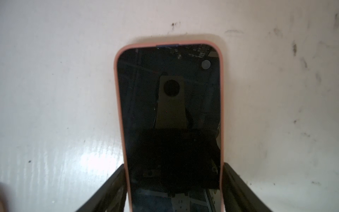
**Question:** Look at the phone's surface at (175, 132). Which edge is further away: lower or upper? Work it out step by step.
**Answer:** Normal (right, down, forward): (-0.01, 0.10, -0.99)
Result: lower

